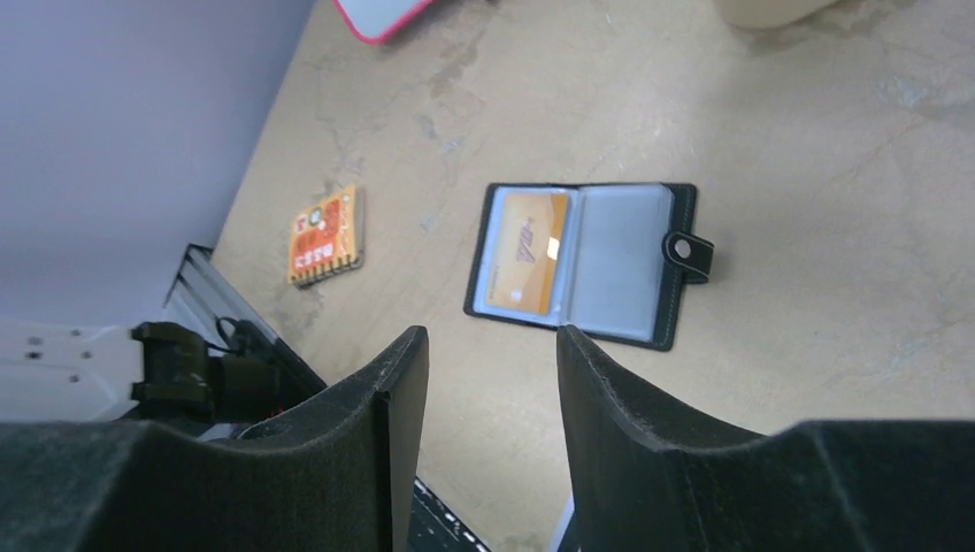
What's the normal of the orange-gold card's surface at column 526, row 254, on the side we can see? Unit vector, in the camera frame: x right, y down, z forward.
(-0.58, -0.18, -0.79)
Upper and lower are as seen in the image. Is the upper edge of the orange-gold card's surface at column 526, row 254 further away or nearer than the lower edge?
Further away.
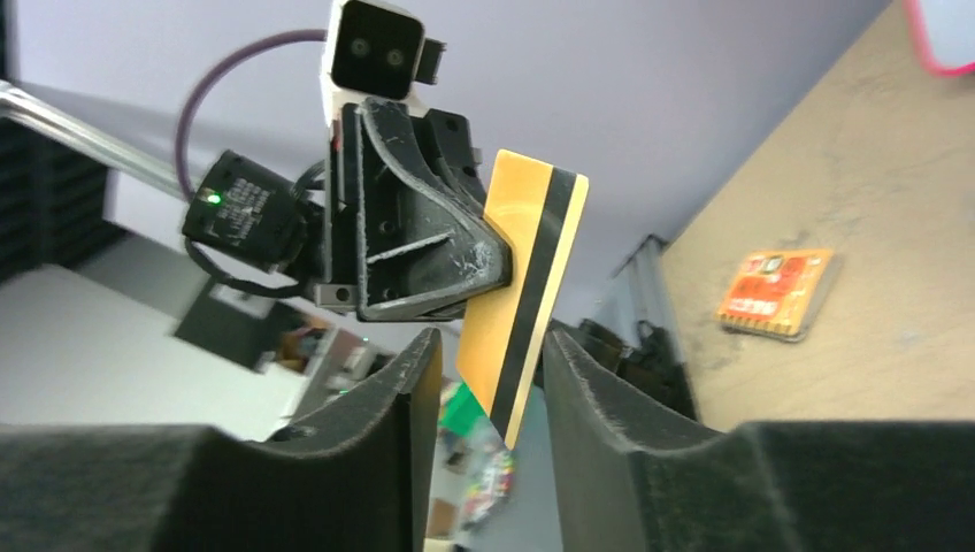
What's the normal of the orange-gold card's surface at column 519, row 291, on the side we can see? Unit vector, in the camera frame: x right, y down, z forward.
(-0.84, -0.09, -0.54)
